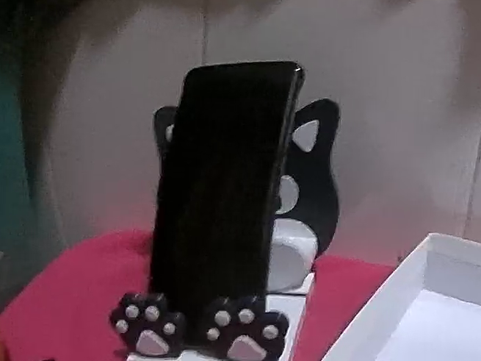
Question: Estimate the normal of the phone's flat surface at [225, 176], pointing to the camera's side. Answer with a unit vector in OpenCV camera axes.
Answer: x=-0.33, y=-0.23, z=-0.92

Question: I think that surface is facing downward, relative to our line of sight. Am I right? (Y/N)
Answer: N

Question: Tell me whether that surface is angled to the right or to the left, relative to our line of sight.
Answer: left

